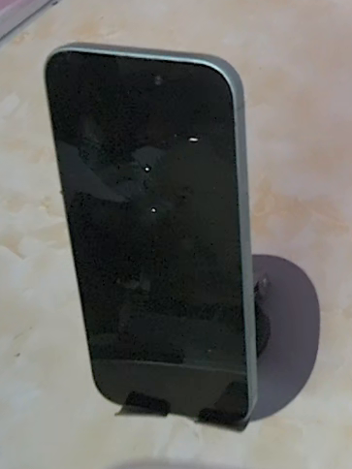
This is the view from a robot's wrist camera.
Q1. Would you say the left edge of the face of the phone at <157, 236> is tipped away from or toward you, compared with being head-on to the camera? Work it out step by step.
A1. Normal (right, down, forward): x=-0.45, y=0.46, z=-0.77
Result: Away.

